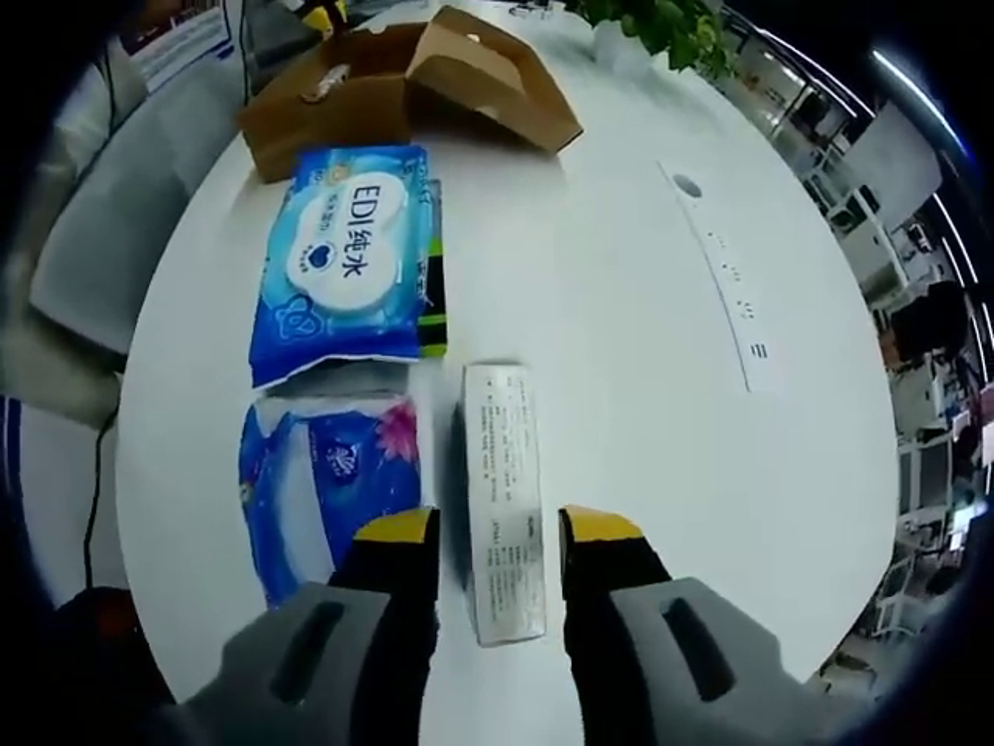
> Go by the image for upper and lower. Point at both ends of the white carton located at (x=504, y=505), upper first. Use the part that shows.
(x=497, y=362) and (x=512, y=646)
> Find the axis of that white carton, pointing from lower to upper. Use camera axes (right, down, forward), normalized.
x=-0.05, y=-0.95, z=0.30
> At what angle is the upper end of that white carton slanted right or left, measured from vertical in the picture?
3° left
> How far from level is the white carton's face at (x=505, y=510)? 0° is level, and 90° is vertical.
3°
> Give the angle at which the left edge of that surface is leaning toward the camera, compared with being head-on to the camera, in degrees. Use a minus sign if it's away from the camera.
11
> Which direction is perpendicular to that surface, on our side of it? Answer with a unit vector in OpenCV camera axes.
x=0.17, y=-0.31, z=-0.94
